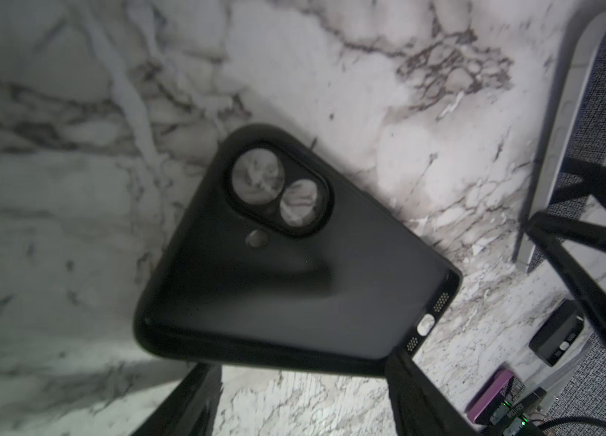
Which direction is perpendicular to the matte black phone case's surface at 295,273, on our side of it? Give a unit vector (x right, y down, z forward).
x=0.41, y=0.36, z=-0.84
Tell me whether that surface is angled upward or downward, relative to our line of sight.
down
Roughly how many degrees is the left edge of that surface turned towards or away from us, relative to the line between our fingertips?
towards by 23°
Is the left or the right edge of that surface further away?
right
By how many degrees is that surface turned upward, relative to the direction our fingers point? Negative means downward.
2
